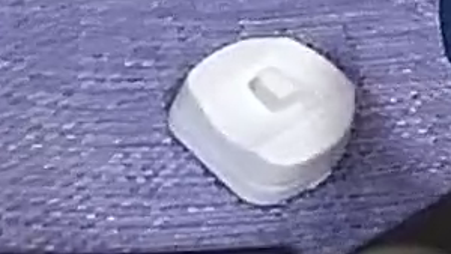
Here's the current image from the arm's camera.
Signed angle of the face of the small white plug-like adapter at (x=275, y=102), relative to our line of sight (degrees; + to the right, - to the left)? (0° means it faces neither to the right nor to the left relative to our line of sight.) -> 8
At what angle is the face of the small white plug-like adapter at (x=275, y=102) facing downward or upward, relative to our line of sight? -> Up by 36 deg
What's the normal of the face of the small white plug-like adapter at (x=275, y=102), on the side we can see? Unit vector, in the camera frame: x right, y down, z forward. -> (0.08, -0.57, -0.82)
